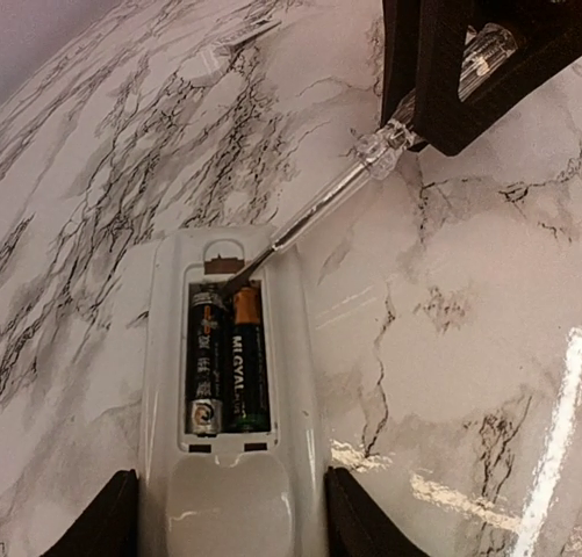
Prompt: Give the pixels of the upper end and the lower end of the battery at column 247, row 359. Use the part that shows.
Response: column 244, row 287 and column 250, row 431

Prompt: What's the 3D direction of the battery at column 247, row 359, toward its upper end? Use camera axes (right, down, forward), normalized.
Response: [-0.10, -0.83, 0.55]

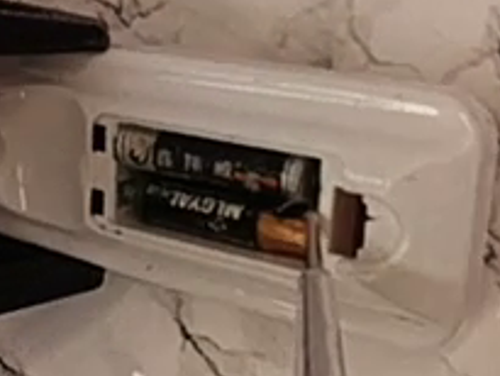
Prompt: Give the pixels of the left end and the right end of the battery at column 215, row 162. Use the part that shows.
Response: column 112, row 143 and column 318, row 180

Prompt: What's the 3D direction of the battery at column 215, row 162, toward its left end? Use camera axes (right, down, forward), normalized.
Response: [-0.88, -0.17, 0.44]

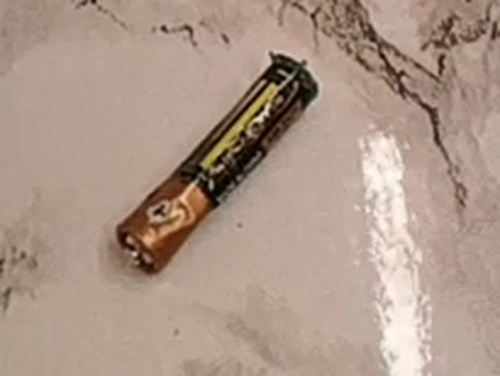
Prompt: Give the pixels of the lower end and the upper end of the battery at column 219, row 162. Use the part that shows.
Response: column 128, row 254 and column 305, row 66

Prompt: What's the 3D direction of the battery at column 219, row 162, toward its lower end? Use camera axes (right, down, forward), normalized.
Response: [-0.63, 0.66, -0.41]

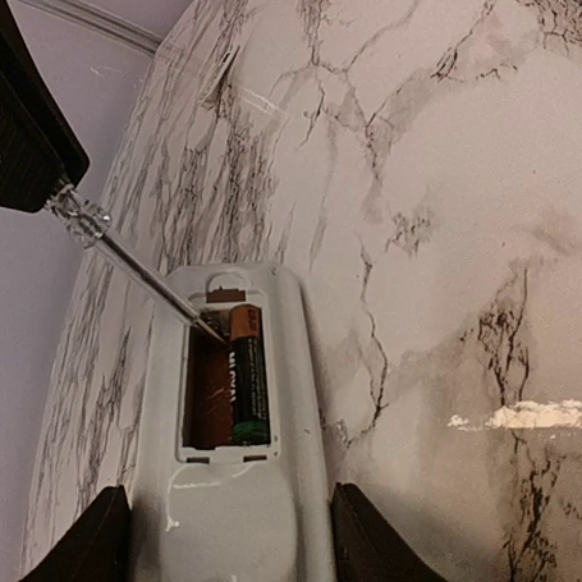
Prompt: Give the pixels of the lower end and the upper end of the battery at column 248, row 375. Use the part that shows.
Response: column 251, row 445 and column 244, row 304

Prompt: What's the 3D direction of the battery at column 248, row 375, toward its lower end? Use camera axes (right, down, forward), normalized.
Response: [0.12, 0.71, -0.69]

